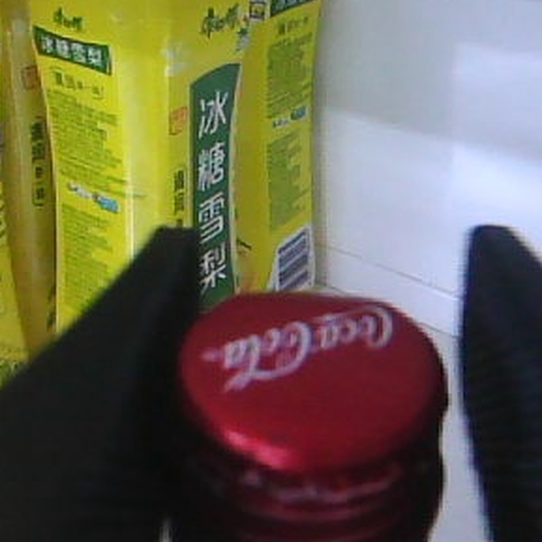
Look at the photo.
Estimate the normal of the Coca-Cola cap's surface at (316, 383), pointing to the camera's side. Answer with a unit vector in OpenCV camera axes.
(0.02, -0.75, -0.66)

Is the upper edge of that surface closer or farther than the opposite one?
farther

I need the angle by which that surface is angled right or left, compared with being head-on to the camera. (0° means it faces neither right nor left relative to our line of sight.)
4 degrees right

